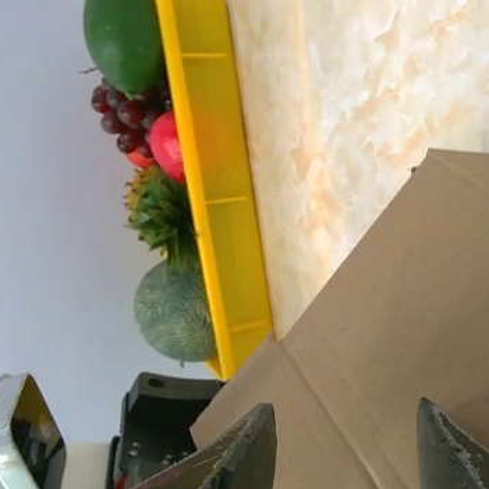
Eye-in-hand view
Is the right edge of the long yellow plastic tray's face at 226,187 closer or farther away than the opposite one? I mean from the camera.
Farther away.
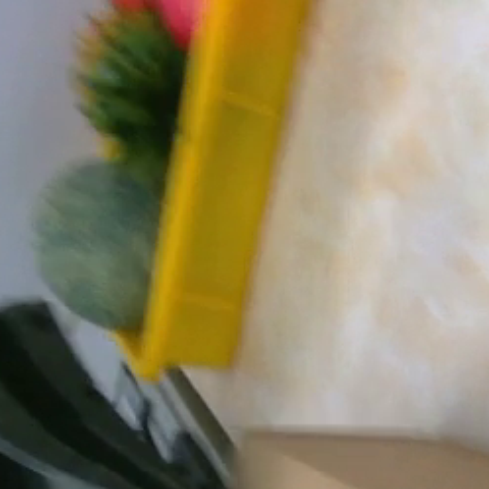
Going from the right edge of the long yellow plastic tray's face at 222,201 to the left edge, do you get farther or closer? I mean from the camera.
Closer.
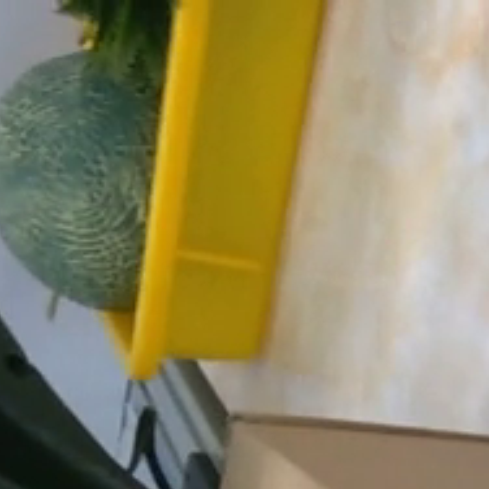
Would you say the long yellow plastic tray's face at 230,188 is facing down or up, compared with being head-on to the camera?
Down.
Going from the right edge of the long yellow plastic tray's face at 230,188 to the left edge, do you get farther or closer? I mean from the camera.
Closer.
